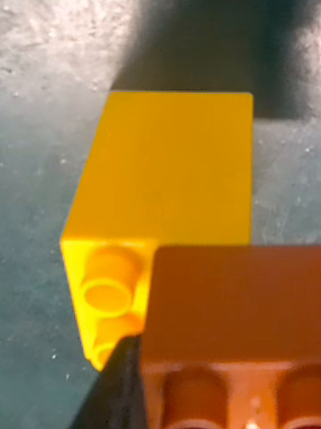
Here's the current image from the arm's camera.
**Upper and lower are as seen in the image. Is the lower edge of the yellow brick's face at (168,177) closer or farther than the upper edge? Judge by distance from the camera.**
Closer

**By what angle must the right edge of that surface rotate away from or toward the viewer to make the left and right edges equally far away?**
Turn it away from the viewer by 4 deg

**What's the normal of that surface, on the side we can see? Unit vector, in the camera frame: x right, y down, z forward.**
(-0.06, -0.67, -0.74)

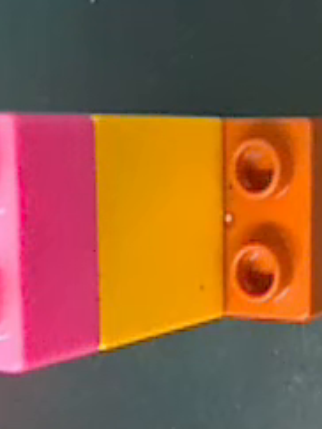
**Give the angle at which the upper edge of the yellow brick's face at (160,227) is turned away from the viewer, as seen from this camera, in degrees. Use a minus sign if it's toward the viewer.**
-1

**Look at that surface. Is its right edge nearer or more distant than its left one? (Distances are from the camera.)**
More distant

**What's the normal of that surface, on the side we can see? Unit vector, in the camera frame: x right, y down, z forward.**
(0.85, 0.00, -0.52)

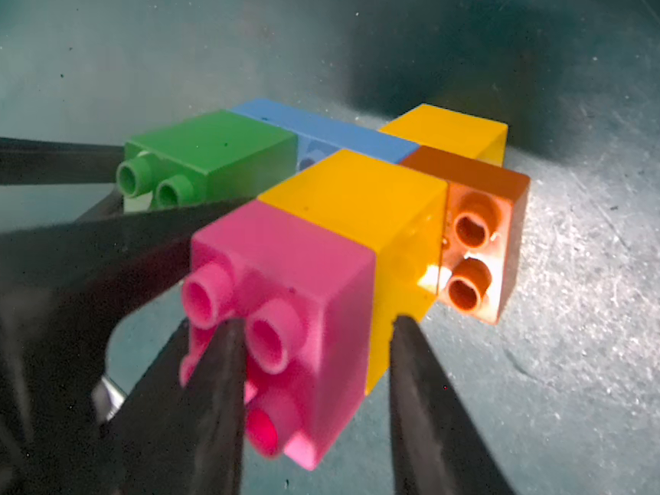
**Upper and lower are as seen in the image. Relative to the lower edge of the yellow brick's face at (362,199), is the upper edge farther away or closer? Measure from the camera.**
Farther away

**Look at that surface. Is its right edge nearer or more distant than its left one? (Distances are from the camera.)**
More distant

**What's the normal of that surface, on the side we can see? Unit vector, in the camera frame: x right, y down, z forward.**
(0.08, -0.83, -0.55)

